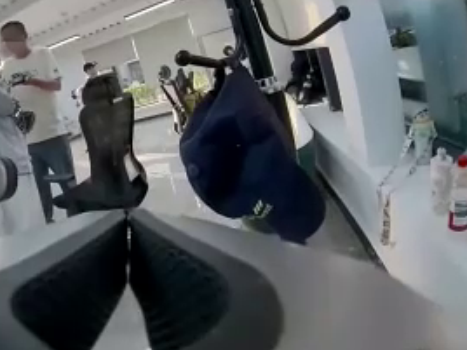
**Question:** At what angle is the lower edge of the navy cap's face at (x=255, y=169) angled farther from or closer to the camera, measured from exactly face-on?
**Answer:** 25 deg farther from the camera

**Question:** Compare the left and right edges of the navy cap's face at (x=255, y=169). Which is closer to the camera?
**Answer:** the left edge

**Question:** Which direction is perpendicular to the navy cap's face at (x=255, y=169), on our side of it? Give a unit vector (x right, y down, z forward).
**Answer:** [0.11, 0.43, -0.89]

